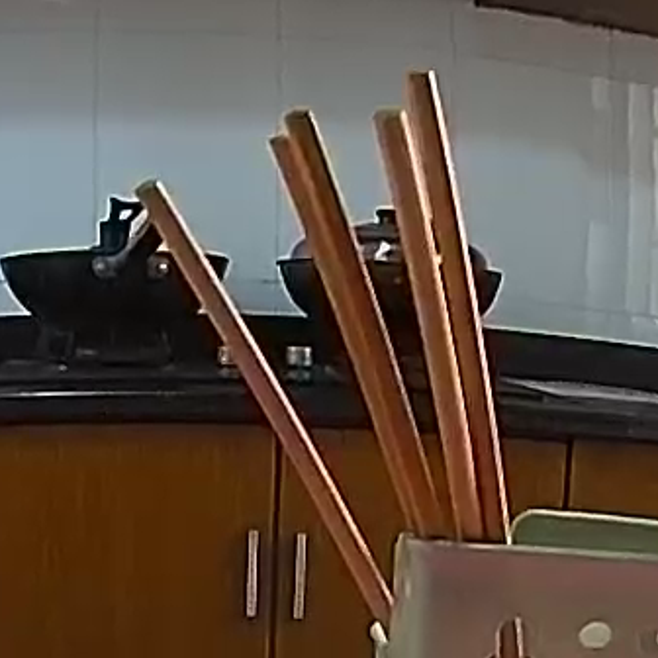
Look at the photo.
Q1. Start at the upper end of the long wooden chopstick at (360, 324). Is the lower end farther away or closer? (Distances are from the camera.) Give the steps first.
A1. Ends: lower (429, 538); upper (284, 114)
Axis, upper to lower (right, down, forward): (0.30, 0.92, 0.24)
Result: Farther away

